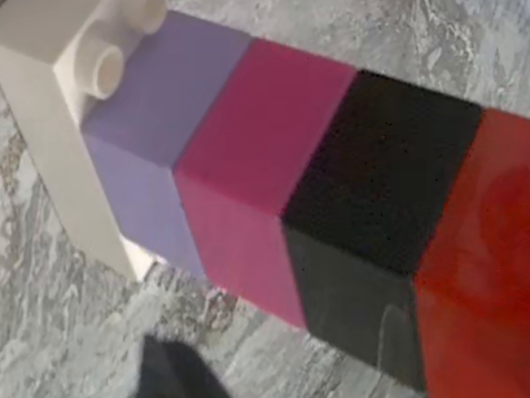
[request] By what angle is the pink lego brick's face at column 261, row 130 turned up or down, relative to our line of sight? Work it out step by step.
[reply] Normal (right, down, forward): [-0.09, -0.52, -0.85]
Result: Up by 35°
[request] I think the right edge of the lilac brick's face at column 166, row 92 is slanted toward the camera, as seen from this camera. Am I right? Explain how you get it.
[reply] Normal (right, down, forward): [-0.10, -0.52, -0.85]
Result: Yes
